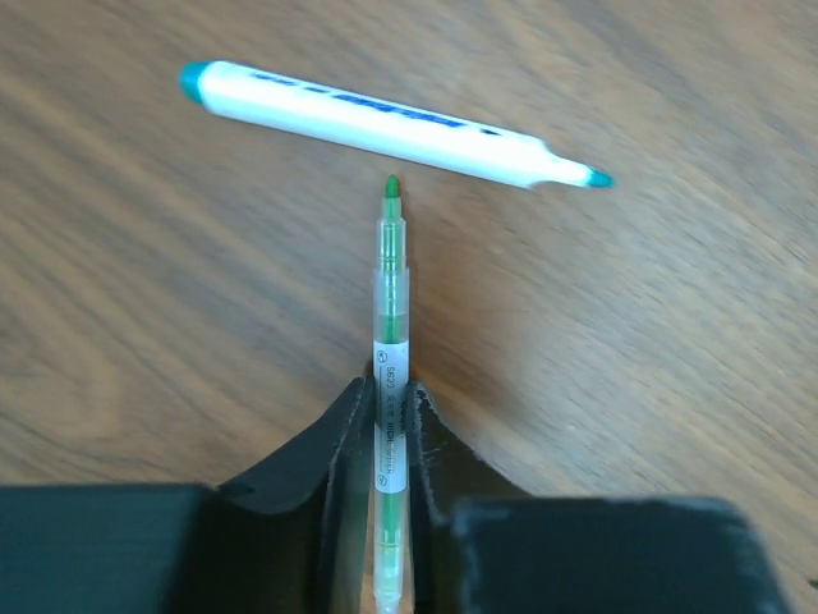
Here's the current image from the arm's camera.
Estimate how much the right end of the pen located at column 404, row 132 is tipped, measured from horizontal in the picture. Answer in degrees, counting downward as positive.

14

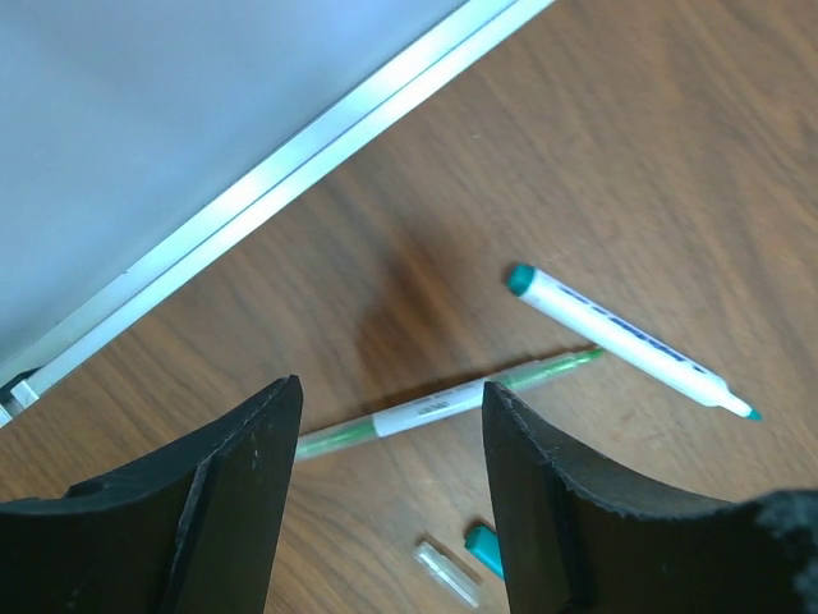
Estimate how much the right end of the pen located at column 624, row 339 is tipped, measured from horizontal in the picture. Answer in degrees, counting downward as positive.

30

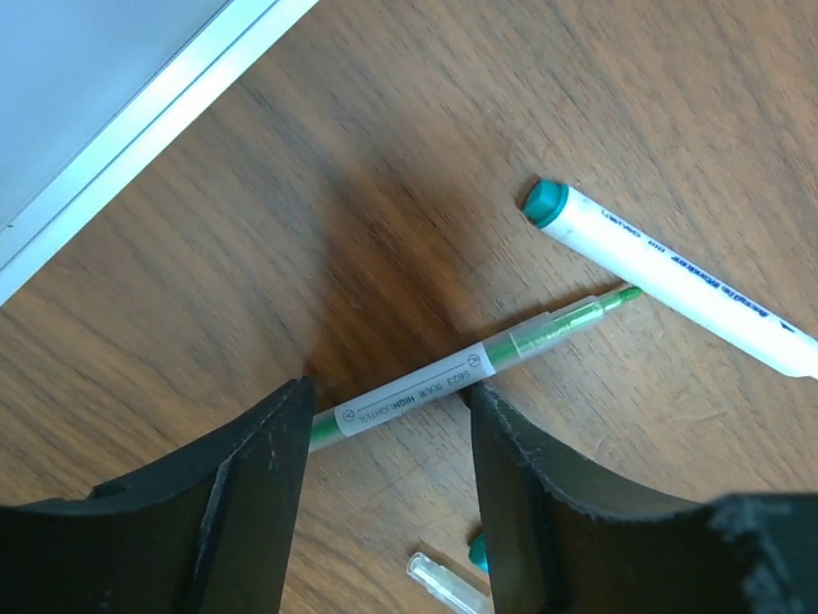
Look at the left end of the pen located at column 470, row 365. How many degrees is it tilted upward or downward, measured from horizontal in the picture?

downward by 24 degrees

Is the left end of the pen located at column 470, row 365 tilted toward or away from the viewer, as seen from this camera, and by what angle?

away from the viewer by 5 degrees

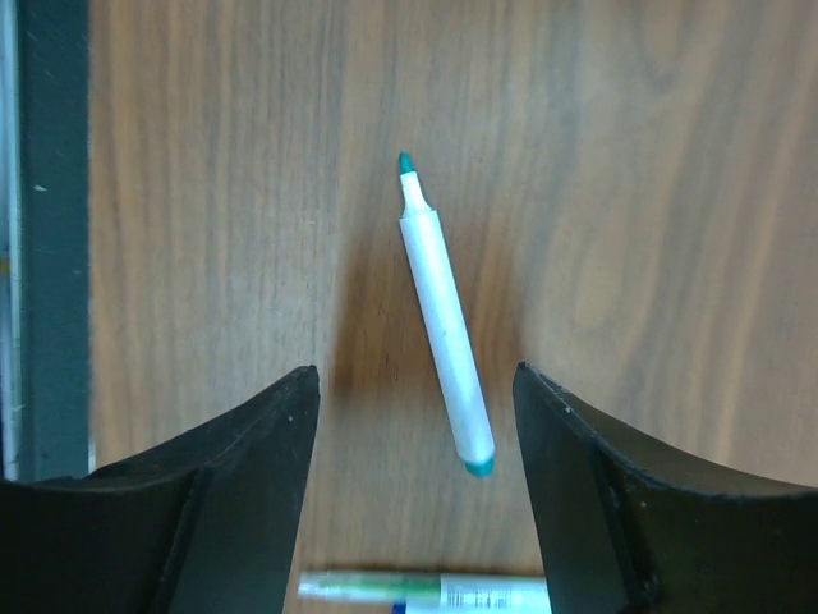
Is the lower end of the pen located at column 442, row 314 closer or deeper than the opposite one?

deeper

